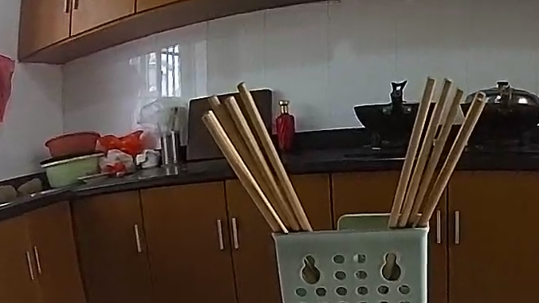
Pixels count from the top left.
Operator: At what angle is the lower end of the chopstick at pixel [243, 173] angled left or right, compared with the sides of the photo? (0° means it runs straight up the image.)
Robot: right by 32°
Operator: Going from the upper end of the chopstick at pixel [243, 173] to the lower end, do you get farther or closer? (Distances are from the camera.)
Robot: farther
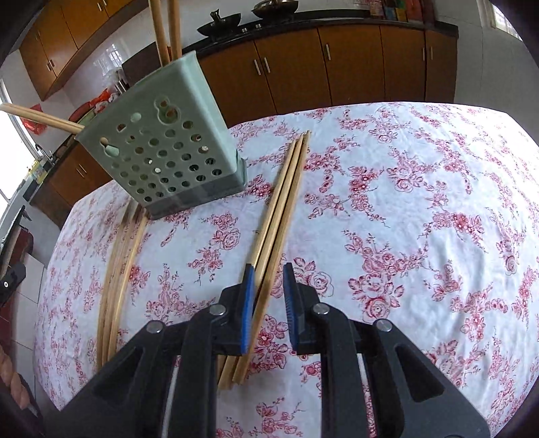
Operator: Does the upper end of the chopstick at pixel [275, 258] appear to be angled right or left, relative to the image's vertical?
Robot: right
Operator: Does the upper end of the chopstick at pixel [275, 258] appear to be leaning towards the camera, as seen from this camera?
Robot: no
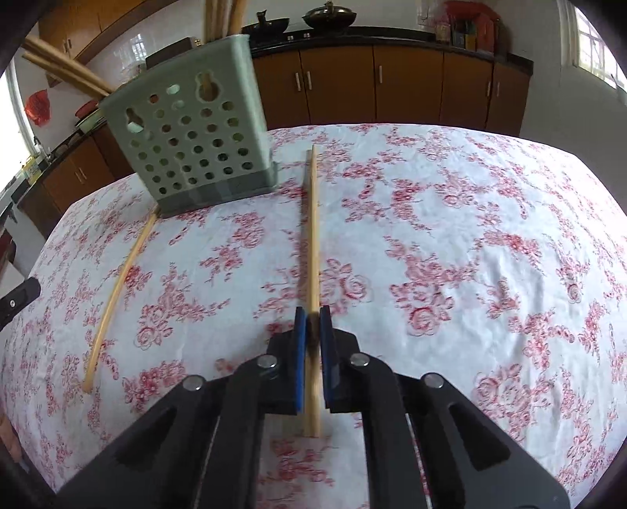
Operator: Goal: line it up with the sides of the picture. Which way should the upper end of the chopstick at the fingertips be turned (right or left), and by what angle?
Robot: 0°
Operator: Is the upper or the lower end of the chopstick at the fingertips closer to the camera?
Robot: lower
